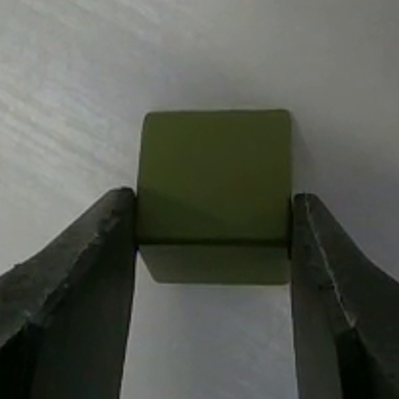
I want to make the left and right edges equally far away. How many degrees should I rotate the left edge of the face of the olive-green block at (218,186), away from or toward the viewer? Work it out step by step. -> Normal (right, down, forward): [-0.08, -0.18, -0.98]
Result: Turn it toward the viewer by 3°.
